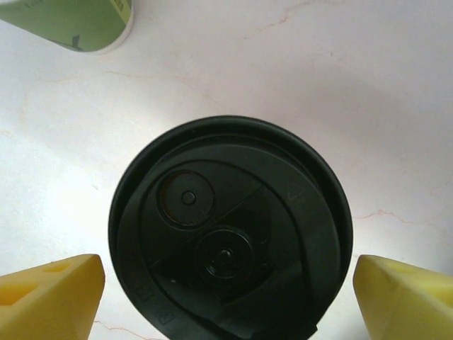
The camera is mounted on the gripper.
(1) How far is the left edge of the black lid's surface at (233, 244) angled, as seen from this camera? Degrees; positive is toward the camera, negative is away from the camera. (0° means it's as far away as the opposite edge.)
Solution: -2
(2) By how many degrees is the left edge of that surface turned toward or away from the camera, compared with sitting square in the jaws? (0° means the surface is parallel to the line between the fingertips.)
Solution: away from the camera by 3 degrees
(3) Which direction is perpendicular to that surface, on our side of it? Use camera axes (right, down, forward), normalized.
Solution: x=-0.06, y=0.05, z=-1.00
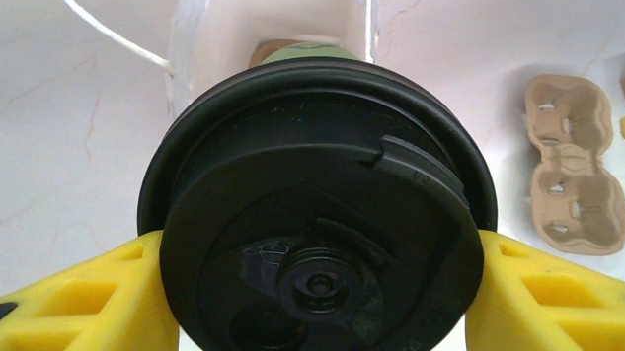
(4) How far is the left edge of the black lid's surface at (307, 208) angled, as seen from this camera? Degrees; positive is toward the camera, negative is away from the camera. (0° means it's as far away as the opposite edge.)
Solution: -2
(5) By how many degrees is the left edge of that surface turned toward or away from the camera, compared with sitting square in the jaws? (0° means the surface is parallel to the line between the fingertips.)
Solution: 0 degrees
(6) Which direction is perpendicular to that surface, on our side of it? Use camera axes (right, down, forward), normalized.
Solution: x=-0.01, y=0.51, z=-0.86
